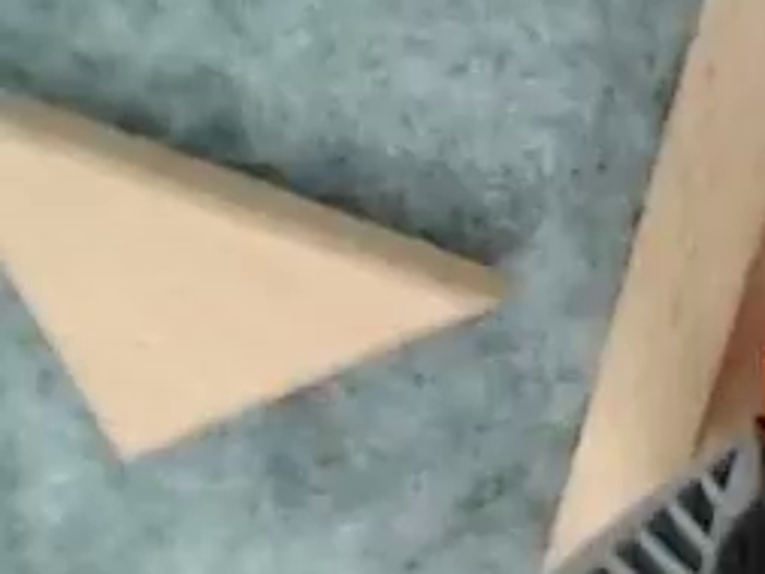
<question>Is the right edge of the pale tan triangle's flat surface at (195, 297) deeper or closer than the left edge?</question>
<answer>Closer</answer>
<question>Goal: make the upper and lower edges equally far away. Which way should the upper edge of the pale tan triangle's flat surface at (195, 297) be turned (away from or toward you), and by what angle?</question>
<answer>Turn it away from me by 20 deg</answer>
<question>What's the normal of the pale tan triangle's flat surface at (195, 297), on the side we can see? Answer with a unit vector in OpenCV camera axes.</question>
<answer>[-0.33, 0.31, -0.89]</answer>
